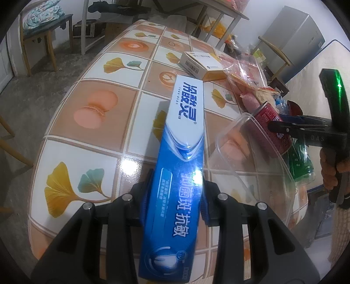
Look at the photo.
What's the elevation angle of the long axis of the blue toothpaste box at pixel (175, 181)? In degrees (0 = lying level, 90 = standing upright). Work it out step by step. Ends: upper (192, 77); lower (155, 281)
Axis, lower to upper (right, down, forward): (0.17, -0.81, 0.56)
Up: (0.37, -0.45, -0.81)
Result: 2 degrees.
